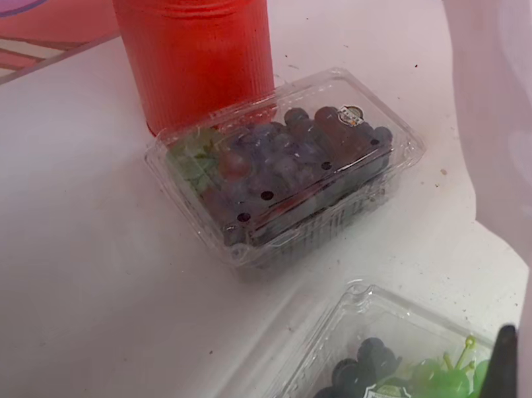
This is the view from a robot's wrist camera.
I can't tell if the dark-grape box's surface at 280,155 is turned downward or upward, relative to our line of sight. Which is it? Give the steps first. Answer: Normal (right, down, forward): (-0.17, -0.66, -0.73)
Result: Up
